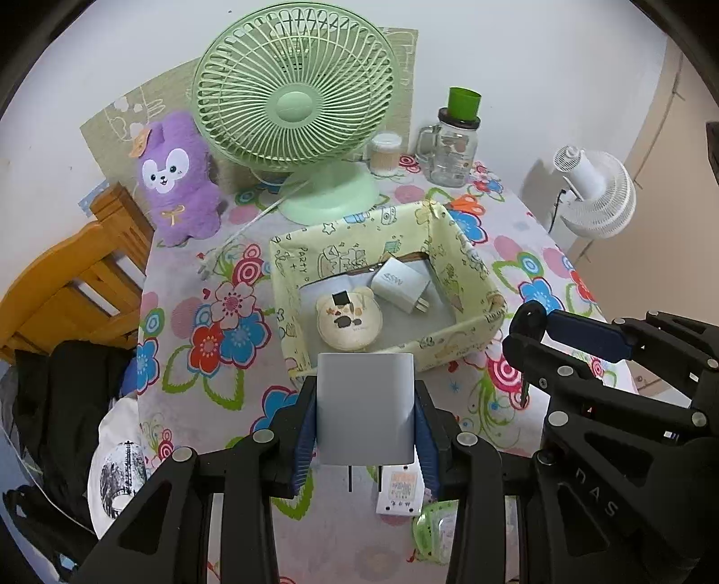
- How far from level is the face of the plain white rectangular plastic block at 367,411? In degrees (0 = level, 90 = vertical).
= 12 degrees
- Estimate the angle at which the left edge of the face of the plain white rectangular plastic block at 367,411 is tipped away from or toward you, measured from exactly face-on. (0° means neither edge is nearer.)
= Toward by 2 degrees
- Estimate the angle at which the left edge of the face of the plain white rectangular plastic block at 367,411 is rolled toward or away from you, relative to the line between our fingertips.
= 0 degrees
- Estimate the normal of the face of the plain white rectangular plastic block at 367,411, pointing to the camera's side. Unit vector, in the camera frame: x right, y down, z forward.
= [0.01, -0.35, -0.94]
